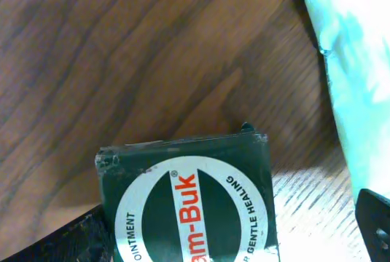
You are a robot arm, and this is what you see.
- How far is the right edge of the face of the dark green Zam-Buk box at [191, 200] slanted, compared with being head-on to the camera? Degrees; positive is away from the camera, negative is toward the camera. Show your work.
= Normal (right, down, forward): (-0.06, 0.12, -0.99)
Result: -4
